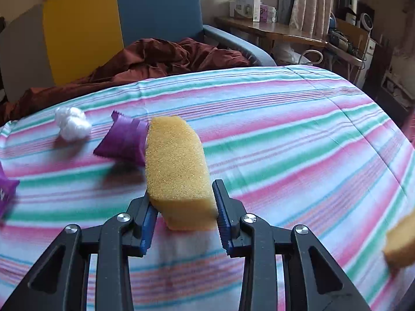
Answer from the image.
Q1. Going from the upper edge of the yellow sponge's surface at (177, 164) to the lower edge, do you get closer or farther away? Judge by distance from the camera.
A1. closer

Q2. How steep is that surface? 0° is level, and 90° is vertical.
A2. 4 degrees

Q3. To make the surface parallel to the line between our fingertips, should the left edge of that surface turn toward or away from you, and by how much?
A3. turn it 4 degrees toward me

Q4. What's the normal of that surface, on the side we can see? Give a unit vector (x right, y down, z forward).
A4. x=0.03, y=-0.60, z=-0.80

